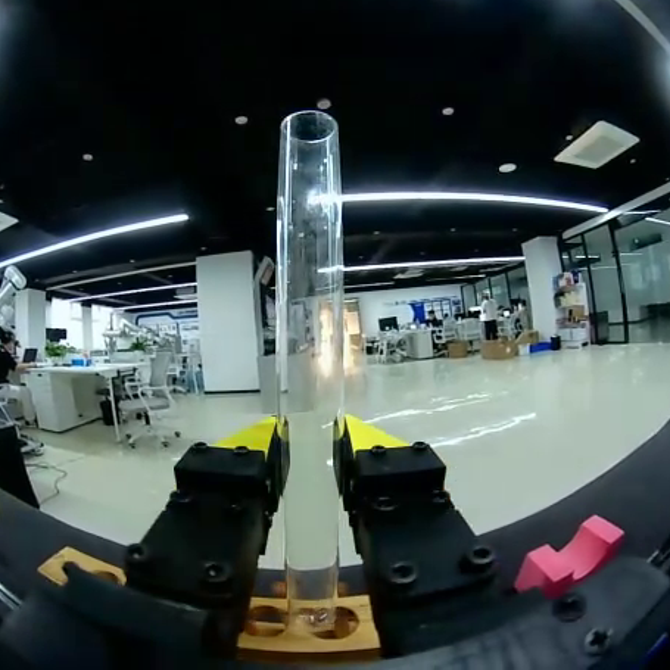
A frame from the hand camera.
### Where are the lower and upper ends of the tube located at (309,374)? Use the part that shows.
(313,631) and (310,111)

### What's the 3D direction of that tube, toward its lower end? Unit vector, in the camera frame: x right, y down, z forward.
x=0.01, y=1.00, z=-0.03

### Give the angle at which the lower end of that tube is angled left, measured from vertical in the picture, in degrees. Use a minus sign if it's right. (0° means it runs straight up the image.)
0

